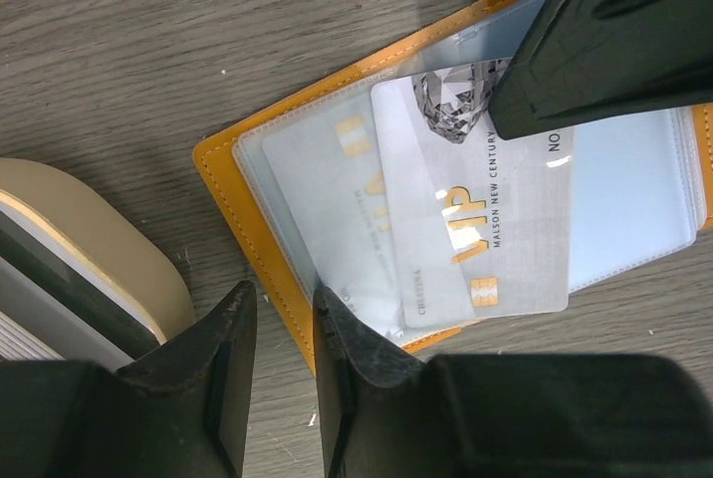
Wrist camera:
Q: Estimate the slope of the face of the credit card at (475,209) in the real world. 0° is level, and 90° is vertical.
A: 8 degrees
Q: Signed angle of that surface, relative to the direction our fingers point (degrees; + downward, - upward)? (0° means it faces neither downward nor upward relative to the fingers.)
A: -28
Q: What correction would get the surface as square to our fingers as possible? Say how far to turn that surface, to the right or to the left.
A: turn it right by 5 degrees
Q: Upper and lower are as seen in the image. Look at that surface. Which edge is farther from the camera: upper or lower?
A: lower
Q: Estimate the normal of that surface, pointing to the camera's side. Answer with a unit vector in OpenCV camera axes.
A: x=0.06, y=0.36, z=-0.93
